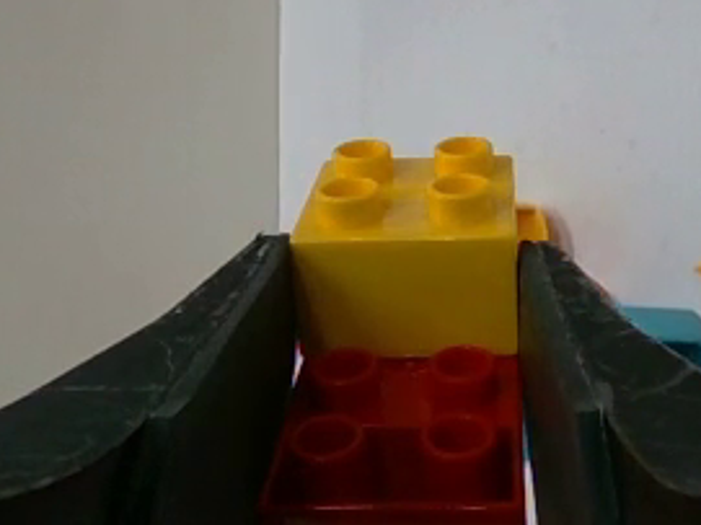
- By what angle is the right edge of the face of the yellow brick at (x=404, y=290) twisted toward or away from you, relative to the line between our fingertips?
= 1 degree toward me
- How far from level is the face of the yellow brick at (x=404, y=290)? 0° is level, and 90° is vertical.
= 59 degrees
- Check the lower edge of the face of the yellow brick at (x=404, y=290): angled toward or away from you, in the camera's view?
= Away from me
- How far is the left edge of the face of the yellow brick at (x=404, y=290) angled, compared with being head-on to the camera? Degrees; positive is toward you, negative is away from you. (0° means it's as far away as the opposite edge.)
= -3
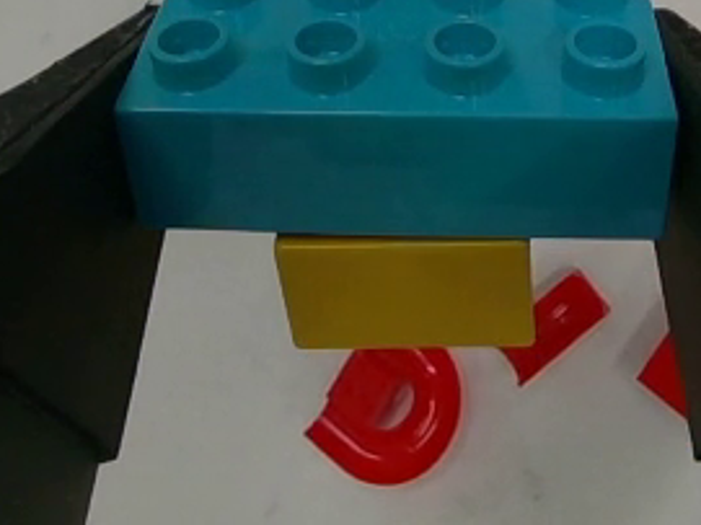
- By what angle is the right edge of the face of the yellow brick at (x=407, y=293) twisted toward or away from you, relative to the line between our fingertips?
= 2 degrees toward me
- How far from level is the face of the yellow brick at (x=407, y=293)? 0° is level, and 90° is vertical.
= 45 degrees
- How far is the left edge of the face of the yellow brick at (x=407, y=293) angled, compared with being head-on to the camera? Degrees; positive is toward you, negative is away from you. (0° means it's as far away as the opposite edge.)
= -5
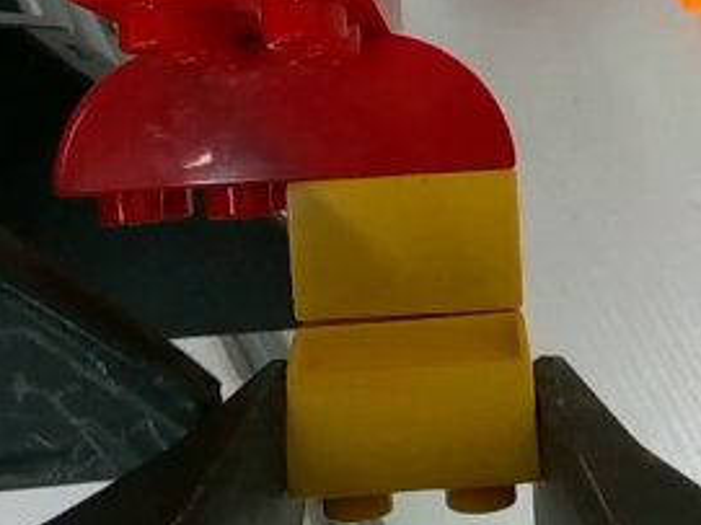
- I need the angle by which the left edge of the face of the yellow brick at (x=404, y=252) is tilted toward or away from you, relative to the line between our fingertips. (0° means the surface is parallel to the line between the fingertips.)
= 0 degrees
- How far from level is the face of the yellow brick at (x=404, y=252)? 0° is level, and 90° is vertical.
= 31 degrees
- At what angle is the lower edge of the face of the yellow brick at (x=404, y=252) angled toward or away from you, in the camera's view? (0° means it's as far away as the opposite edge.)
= 3 degrees away from me
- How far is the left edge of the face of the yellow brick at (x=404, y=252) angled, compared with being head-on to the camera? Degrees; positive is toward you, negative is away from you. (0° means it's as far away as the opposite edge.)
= -3
